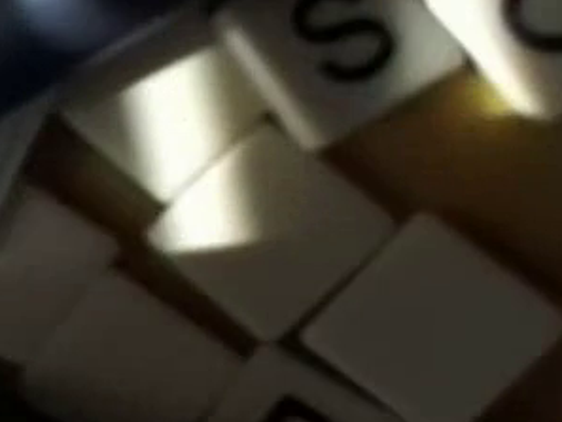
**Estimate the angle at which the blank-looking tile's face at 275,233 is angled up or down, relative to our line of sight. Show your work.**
Normal (right, down, forward): (0.09, 0.00, -1.00)
Result: 1 degree down

